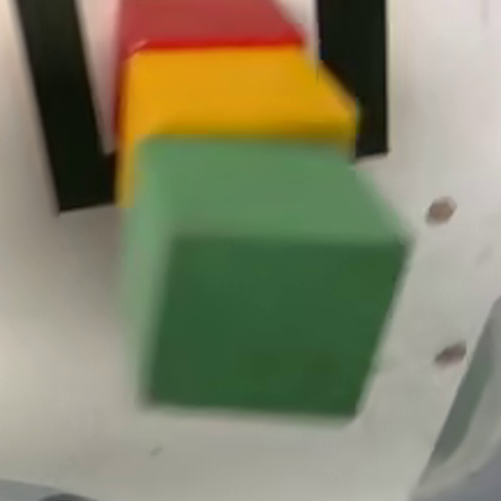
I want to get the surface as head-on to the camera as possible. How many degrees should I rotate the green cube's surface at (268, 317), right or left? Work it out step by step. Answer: Normal (right, down, forward): (0.18, 0.52, -0.84)
Result: turn it left by 13 deg
